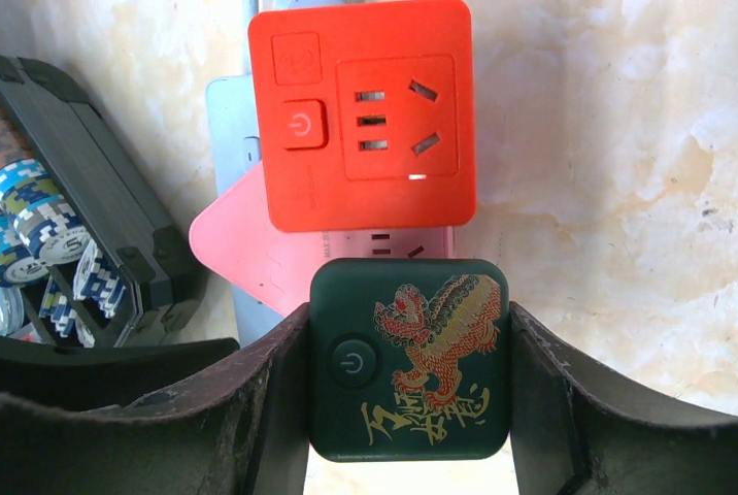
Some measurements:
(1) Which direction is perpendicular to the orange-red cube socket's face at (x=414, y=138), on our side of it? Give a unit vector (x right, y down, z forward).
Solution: x=-0.18, y=0.14, z=-0.97
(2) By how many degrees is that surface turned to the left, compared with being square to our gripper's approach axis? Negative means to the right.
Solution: 5
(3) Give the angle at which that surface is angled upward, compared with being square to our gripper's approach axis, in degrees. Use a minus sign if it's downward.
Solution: 41
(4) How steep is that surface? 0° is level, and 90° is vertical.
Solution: 23 deg
